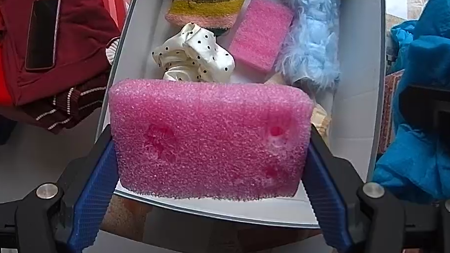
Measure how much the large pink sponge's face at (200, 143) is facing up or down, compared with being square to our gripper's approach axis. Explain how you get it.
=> Normal (right, down, forward): (0.04, 0.37, -0.93)
Fingers: (-0.06, -0.49, 0.87)
Result: Up by 7°.
